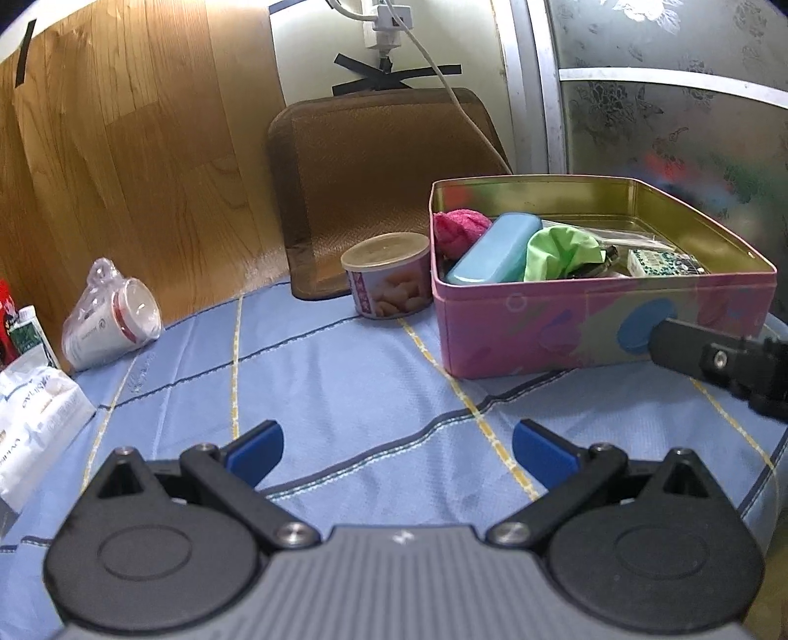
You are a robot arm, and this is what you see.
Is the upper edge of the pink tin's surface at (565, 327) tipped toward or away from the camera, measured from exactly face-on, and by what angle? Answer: Toward by 35 degrees
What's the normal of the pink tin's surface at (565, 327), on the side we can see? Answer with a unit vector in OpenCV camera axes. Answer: [-0.11, 0.54, -0.84]
